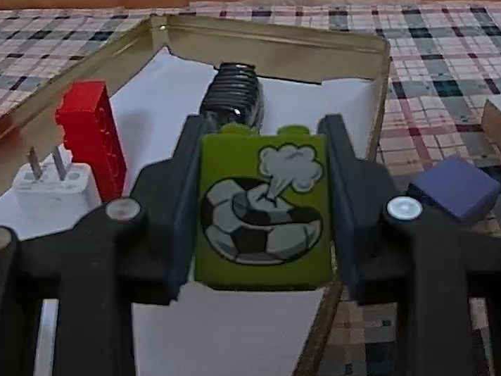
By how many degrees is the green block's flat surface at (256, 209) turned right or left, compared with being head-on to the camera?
2° left
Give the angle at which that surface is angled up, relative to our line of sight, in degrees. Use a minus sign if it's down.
14
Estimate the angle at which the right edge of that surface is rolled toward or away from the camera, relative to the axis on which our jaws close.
2° toward the camera
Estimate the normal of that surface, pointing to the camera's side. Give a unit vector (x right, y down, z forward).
x=-0.05, y=-0.29, z=-0.96
